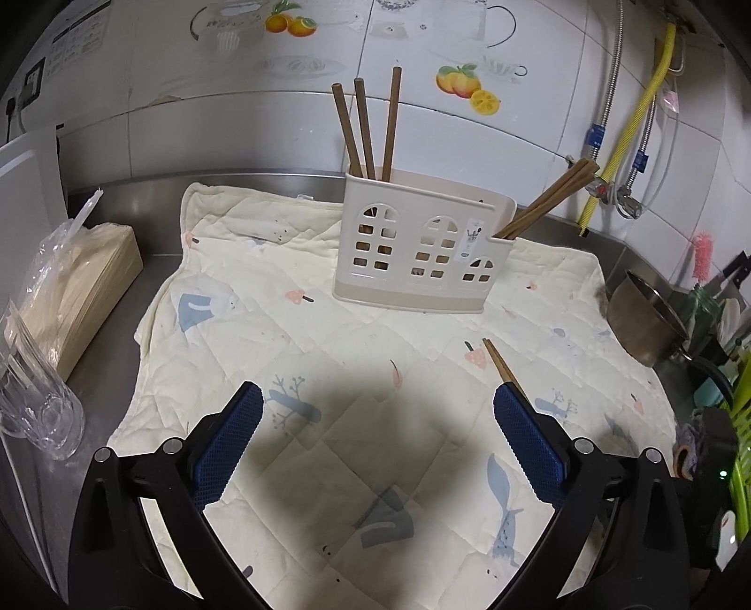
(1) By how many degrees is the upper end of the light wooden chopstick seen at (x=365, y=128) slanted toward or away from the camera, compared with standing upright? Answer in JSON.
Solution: {"direction": "toward", "degrees": 22}
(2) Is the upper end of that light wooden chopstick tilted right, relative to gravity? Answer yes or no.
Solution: No
